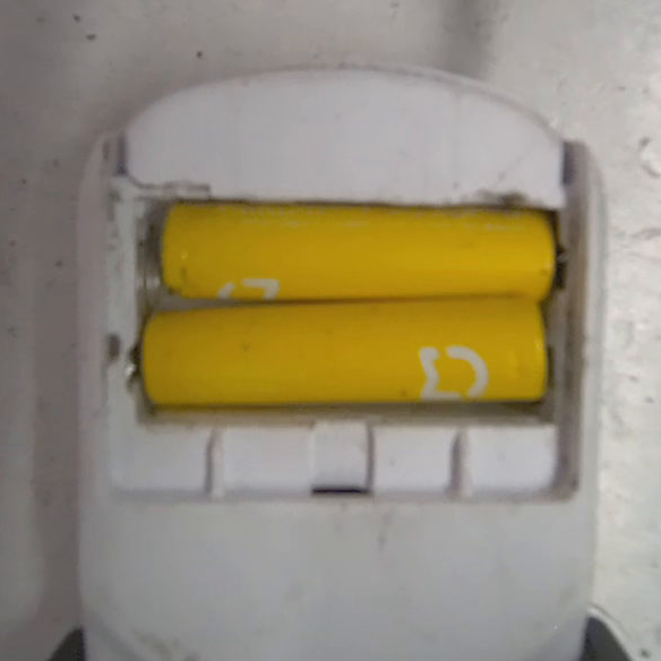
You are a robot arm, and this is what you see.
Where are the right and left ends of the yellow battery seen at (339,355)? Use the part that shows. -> (545,350) and (139,361)
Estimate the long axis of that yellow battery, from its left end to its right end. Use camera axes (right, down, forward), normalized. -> [1.00, -0.03, 0.01]
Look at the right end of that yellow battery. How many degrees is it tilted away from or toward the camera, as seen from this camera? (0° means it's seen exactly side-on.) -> Away from the camera by 2 degrees
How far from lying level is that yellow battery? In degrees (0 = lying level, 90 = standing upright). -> 0 degrees
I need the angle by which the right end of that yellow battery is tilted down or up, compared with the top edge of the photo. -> Up by 1 degree
